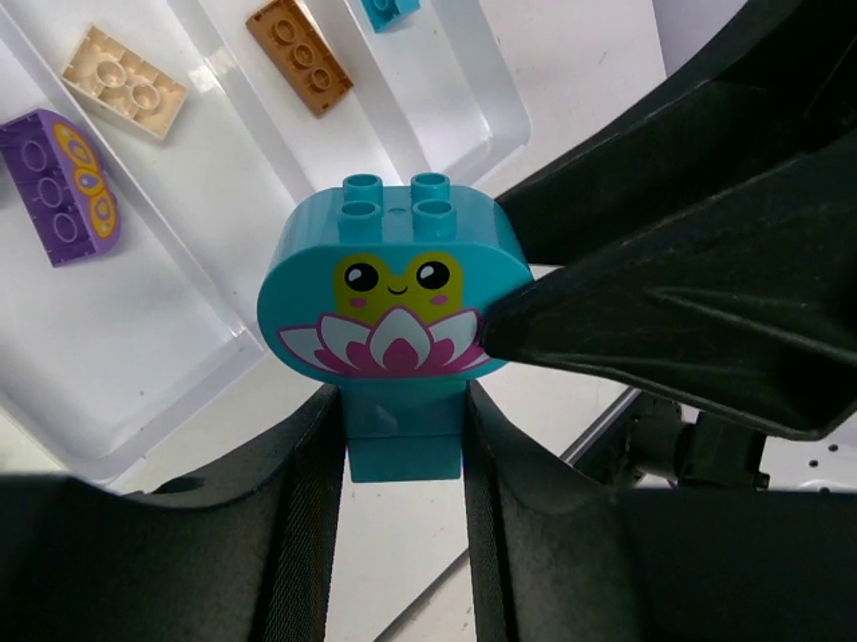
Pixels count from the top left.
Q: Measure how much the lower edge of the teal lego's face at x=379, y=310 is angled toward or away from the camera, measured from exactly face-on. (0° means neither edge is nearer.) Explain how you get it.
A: Normal (right, down, forward): (0.09, 0.56, -0.82)
Result: 33° away from the camera
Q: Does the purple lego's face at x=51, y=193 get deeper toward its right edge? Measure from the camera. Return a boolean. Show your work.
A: Normal (right, down, forward): (-0.23, 0.34, -0.91)
Result: false
